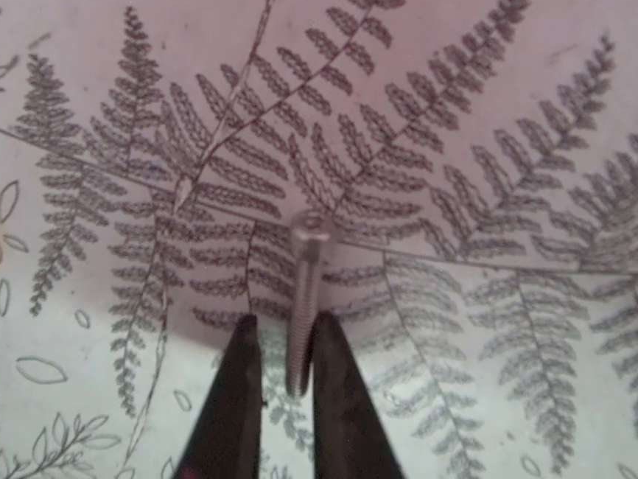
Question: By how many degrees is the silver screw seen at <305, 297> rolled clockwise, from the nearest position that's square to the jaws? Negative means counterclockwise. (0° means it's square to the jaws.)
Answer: 6

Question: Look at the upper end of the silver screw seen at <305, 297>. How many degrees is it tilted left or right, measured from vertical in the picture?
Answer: 6 deg right

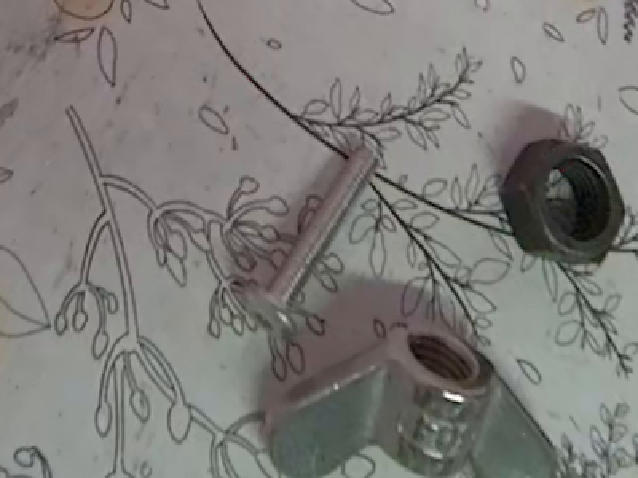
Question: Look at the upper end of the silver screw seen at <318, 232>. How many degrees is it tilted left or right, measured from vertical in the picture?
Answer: 31 deg right

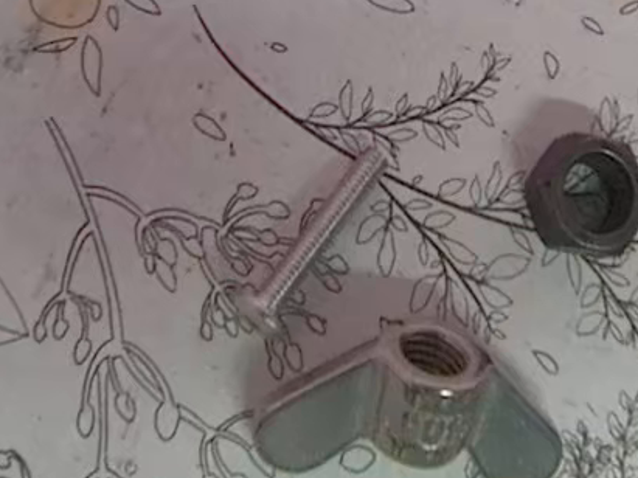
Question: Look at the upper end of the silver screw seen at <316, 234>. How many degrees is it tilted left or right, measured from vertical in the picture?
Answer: 36 deg right

